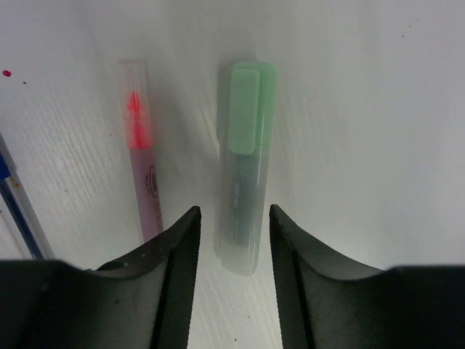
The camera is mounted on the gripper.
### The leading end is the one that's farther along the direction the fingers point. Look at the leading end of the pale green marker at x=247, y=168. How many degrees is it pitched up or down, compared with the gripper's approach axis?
up by 56 degrees

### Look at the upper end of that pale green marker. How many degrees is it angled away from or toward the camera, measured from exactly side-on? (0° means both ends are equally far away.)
toward by 17 degrees

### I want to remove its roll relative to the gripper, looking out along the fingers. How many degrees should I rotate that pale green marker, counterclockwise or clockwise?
turn it counterclockwise by 6 degrees

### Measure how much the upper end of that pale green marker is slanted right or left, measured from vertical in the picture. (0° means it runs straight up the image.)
right by 5 degrees

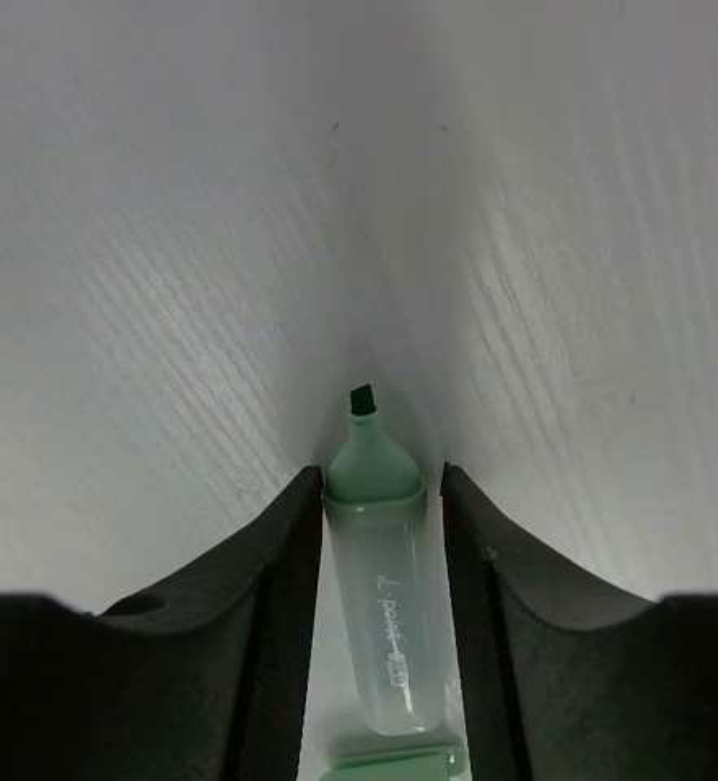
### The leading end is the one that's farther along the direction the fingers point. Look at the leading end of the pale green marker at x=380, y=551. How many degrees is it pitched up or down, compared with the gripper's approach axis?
up by 60 degrees

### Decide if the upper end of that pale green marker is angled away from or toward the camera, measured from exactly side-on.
toward

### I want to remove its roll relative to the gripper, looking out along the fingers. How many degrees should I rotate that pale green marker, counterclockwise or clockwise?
turn it clockwise by 6 degrees

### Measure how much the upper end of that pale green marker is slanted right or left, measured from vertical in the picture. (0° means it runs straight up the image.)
left by 7 degrees

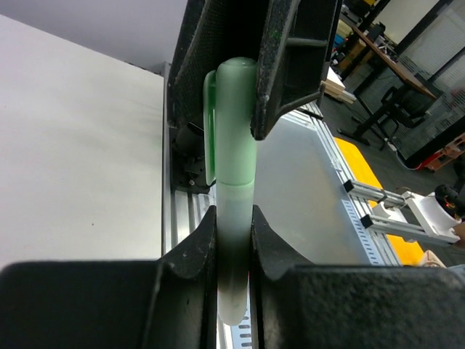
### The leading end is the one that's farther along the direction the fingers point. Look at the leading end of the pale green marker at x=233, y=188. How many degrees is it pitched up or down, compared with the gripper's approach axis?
up by 64 degrees

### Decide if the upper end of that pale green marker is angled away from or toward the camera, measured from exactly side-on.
toward

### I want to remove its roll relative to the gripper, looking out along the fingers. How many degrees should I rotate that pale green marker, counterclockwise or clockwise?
turn it clockwise by 1 degree

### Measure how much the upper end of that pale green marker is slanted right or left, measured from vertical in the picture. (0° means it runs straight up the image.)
left by 2 degrees

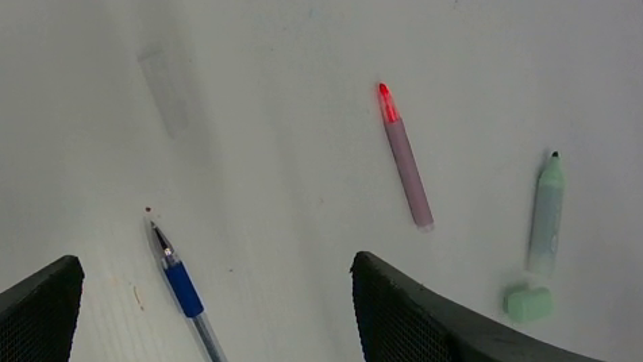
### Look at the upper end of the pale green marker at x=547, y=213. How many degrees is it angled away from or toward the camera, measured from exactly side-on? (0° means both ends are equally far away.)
away by 9 degrees

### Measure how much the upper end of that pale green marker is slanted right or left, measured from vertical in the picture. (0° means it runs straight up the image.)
right by 8 degrees

